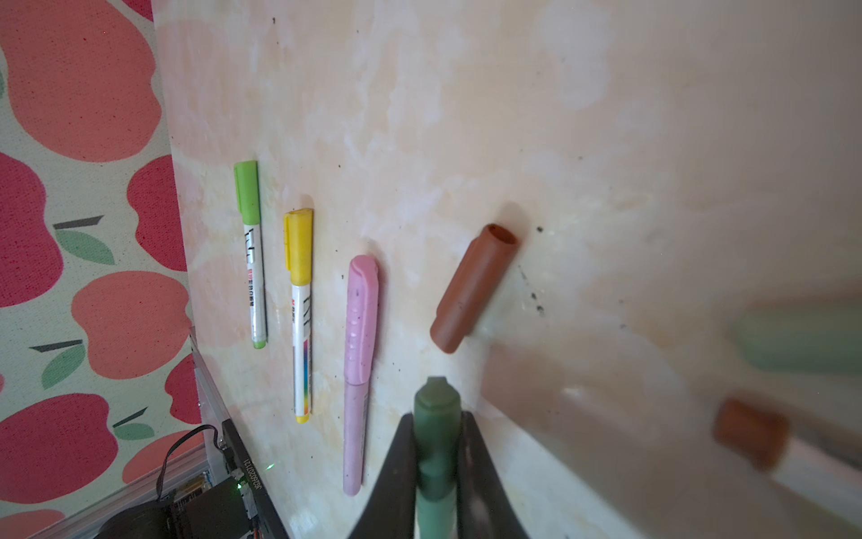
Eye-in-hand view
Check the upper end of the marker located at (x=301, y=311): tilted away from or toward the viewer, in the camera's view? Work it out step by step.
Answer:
Ends: upper (x=299, y=208); lower (x=304, y=423)
Axis, lower to upper (right, down, forward): x=0.13, y=-0.92, z=-0.38
Result: Toward the viewer.
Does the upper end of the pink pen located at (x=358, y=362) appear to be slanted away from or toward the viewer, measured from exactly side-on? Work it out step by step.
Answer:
Ends: upper (x=364, y=255); lower (x=350, y=496)
Axis, lower to upper (right, down, forward): x=0.14, y=-0.89, z=-0.42
Result: Toward the viewer.
